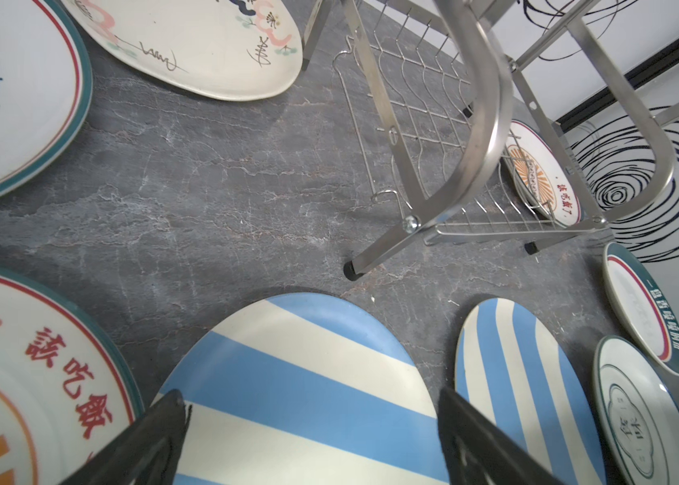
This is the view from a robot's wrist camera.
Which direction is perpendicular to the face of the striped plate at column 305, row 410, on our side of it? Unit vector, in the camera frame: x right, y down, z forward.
(0.50, -0.35, -0.79)
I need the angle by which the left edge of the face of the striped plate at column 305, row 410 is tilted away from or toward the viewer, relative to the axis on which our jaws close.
Toward by 24°
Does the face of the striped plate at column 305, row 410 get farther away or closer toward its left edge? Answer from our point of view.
Closer
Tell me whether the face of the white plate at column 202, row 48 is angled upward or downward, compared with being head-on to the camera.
Up
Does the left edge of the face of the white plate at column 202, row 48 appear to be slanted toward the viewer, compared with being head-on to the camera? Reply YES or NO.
YES
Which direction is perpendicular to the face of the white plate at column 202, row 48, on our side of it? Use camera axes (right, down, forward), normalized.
(0.49, -0.40, -0.78)
